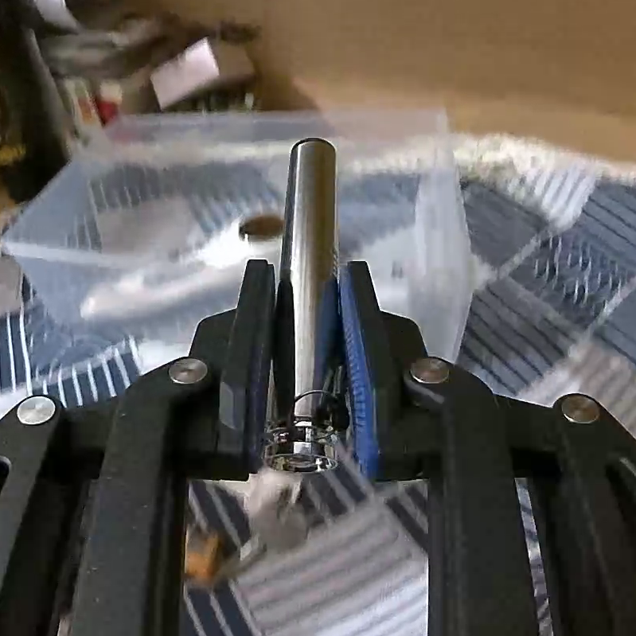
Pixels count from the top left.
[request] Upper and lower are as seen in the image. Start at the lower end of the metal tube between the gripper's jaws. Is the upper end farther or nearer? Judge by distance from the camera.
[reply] Farther
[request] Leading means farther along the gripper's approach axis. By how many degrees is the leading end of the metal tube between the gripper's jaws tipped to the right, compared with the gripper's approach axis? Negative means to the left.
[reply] 3
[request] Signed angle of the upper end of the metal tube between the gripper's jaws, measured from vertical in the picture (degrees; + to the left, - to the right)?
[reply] -3
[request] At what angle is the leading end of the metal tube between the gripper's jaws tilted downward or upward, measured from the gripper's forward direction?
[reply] 28 degrees upward
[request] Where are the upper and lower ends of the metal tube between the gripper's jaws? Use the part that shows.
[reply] (x=315, y=138) and (x=297, y=471)
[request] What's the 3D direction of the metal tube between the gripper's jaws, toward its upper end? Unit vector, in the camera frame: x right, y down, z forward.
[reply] (0.03, -0.88, 0.48)
